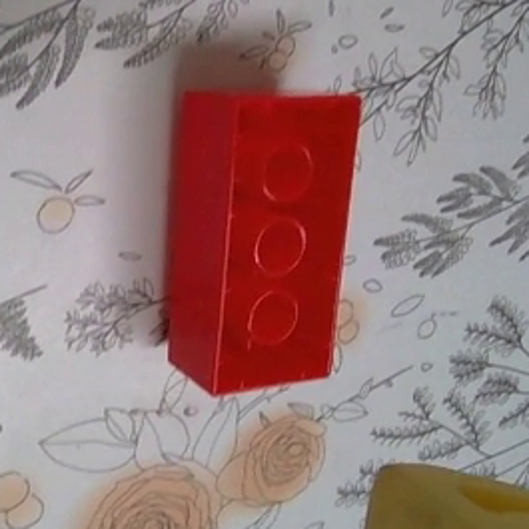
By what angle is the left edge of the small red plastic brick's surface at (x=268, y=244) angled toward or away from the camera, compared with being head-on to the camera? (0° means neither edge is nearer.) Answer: 35 deg toward the camera.
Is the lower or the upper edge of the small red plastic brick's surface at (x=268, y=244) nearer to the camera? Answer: The upper edge.
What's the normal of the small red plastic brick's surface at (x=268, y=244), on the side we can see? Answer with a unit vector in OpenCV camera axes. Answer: [0.56, 0.28, -0.78]
